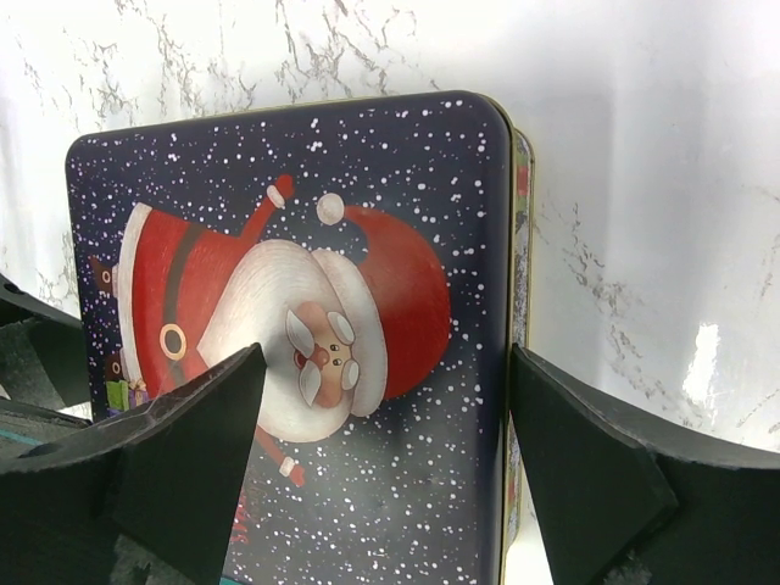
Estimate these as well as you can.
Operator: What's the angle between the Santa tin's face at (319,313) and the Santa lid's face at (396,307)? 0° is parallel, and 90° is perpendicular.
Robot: 1 deg.
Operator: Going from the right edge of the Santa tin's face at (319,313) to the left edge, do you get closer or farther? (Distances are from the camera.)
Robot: Farther.
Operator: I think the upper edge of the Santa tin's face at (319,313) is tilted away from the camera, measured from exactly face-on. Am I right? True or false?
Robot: False.
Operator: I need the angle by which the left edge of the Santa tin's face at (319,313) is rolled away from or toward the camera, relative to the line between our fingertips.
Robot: Away from the camera by 25 deg.
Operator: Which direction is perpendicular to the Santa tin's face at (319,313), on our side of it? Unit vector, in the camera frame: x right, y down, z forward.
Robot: [-0.41, 0.13, -0.90]
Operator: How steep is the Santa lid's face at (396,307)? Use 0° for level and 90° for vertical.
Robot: 4 deg.
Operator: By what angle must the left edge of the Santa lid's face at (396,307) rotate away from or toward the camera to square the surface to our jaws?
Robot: Turn it toward the camera by 24 deg.
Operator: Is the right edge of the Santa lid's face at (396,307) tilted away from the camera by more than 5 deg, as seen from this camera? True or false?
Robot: False.
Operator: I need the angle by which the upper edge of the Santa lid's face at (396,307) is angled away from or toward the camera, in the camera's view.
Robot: Toward the camera by 11 deg.
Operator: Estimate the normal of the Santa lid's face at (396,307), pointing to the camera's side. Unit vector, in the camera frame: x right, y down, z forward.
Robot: [-0.39, 0.15, -0.91]
